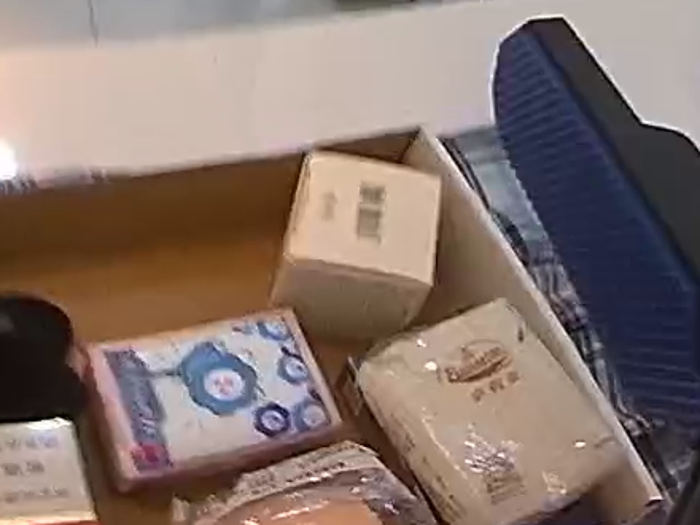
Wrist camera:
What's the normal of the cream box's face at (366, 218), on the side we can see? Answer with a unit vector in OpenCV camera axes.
[0.23, -0.56, -0.80]
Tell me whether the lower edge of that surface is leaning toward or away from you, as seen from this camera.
Toward
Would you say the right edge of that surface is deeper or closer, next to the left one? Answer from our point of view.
Deeper
